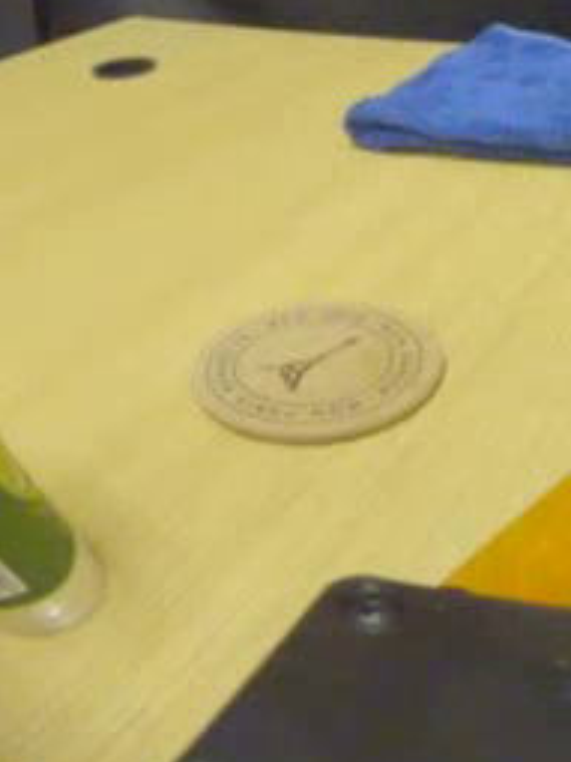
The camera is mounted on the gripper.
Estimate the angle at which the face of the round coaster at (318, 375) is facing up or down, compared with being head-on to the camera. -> up by 54 degrees
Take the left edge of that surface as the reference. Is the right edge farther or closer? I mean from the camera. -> closer
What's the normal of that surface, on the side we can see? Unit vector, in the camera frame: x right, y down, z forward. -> x=-0.21, y=-0.79, z=-0.57
